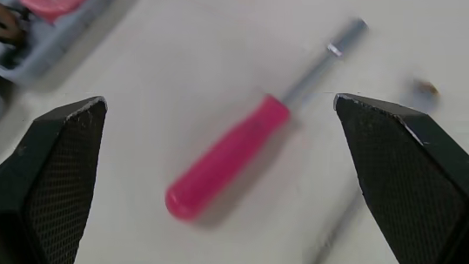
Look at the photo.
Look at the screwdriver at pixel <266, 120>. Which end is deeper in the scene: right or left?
the right end

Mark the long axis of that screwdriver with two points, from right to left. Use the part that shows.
<365, 22> and <170, 213>

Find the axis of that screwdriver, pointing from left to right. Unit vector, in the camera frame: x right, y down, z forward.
(0.66, -0.62, 0.42)

